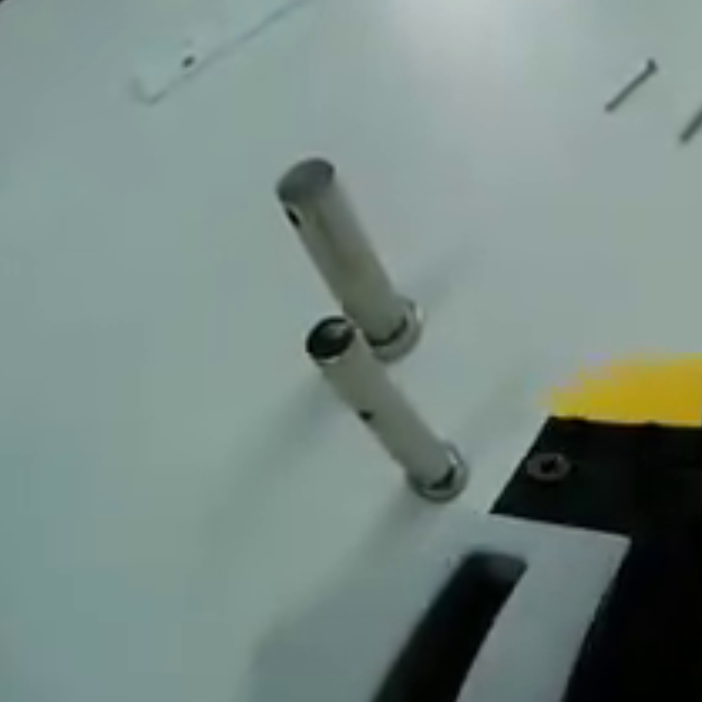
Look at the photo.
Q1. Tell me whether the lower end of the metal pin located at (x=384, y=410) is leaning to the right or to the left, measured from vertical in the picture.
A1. to the right

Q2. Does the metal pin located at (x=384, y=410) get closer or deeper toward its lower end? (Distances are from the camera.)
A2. deeper

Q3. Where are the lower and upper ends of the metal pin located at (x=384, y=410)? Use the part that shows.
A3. (x=458, y=492) and (x=316, y=323)

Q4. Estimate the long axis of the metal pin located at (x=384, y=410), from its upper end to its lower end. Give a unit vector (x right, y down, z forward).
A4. (0.43, 0.57, 0.70)

